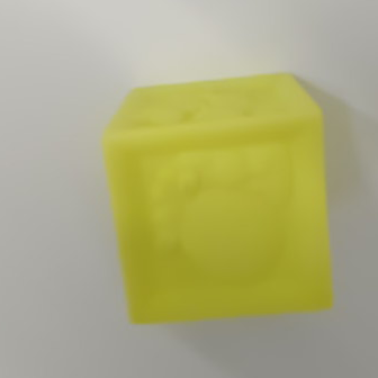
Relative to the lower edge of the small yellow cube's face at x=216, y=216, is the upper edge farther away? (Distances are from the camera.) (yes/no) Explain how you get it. Normal (right, down, forward): x=-0.07, y=0.33, z=-0.94
Result: No
